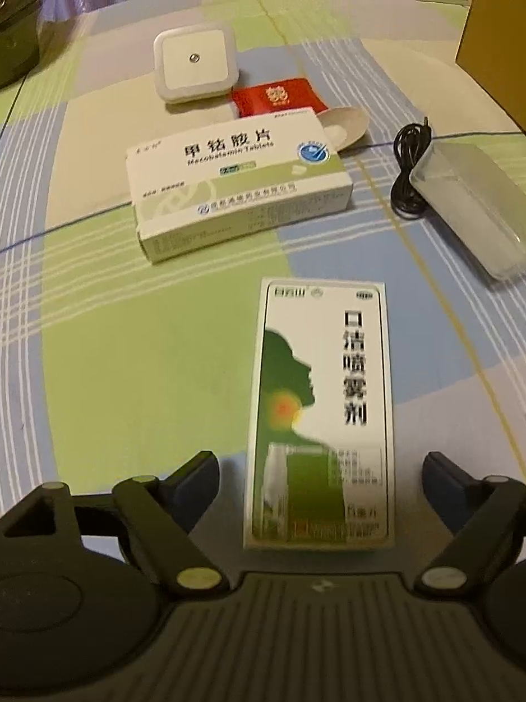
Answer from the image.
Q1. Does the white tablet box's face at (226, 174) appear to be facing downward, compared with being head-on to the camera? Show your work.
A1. Normal (right, down, forward): [0.01, -0.27, -0.96]
Result: Nope

